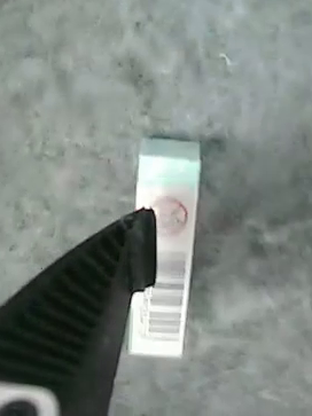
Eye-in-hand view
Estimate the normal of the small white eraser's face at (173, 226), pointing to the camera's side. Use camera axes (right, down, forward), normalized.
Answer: x=-0.10, y=0.41, z=-0.91
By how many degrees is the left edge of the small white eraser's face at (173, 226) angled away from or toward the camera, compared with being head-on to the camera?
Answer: Away from the camera by 4°
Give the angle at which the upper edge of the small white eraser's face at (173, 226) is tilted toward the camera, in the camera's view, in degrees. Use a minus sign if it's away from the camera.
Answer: 26
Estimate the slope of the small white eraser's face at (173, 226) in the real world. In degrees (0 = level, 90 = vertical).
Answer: 5°
